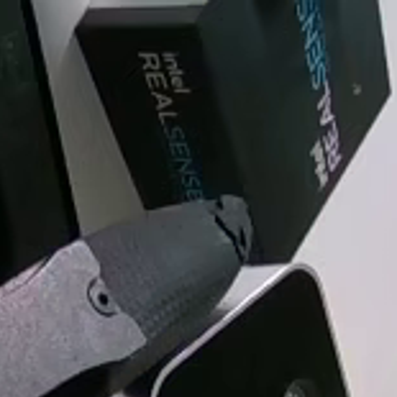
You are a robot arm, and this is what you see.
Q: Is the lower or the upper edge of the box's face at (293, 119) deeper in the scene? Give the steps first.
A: Normal (right, down, forward): (0.84, 0.10, -0.53)
Result: lower
